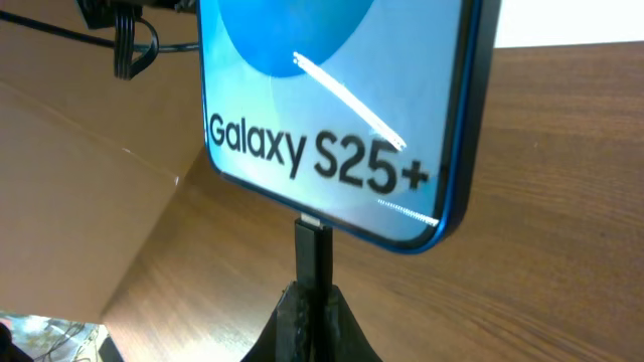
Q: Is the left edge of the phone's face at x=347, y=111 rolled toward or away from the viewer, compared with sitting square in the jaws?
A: Away.
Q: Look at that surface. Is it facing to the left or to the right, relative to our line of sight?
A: Left.
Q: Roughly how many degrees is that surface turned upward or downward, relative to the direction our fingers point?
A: Up by 12°.
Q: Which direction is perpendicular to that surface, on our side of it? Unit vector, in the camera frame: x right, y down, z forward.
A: (-0.66, 0.16, -0.74)
